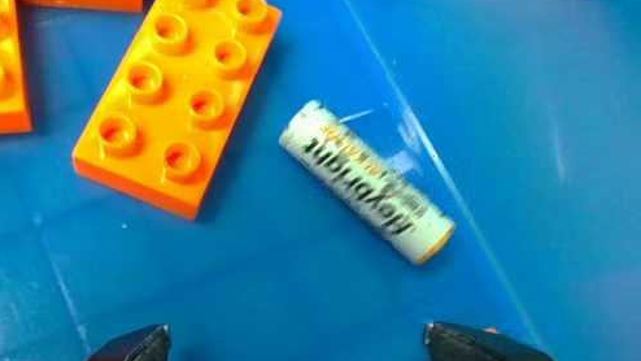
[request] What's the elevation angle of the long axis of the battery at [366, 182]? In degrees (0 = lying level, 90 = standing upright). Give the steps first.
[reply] Ends: right [439, 251]; left [294, 115]
Axis, left to right (right, down, forward): (0.73, 0.68, -0.06)
Up: (0.33, -0.46, -0.83)
Result: 1°
